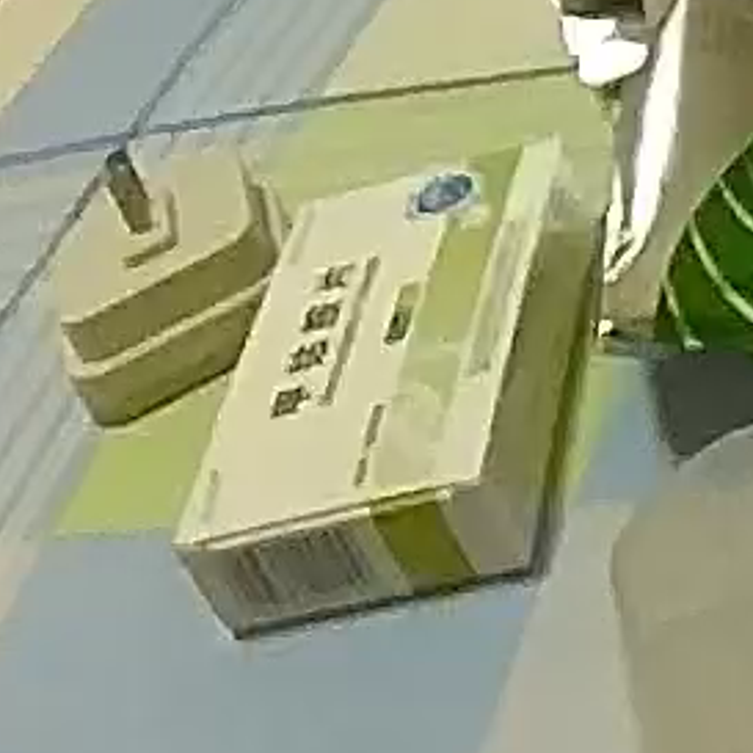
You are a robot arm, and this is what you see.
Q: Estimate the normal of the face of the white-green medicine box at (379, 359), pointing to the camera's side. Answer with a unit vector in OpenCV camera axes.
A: x=-0.40, y=-0.75, z=-0.53
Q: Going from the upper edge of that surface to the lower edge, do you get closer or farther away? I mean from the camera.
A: Closer
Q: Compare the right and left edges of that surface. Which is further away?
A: Left
